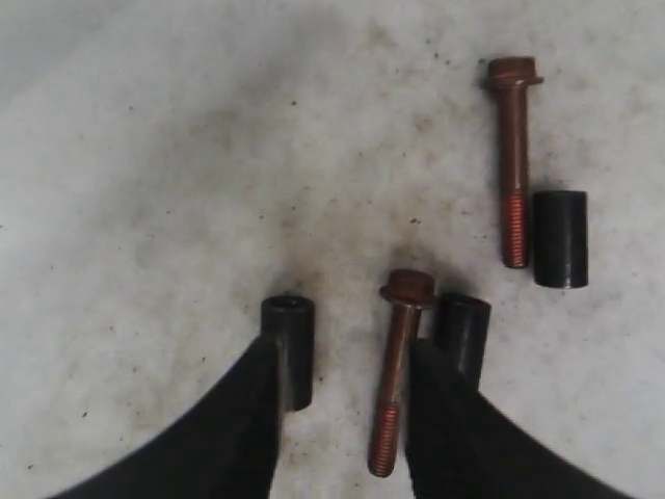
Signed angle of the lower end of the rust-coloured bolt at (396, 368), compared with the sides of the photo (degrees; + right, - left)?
-10
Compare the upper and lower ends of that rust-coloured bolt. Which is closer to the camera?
The upper end.
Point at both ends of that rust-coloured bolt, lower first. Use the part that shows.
(376, 476) and (414, 270)
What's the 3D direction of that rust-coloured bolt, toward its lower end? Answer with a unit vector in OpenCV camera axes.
(-0.15, 0.96, 0.25)
